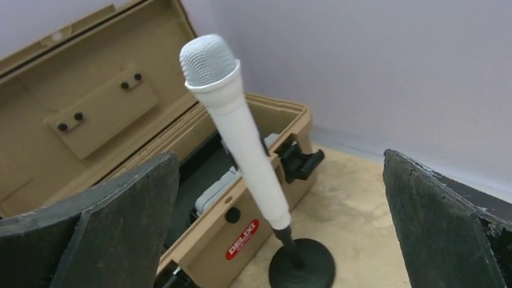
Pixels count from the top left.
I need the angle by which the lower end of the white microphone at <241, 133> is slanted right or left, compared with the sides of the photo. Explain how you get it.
Ends: lower <283, 229>; upper <199, 37>
Result: 24° right
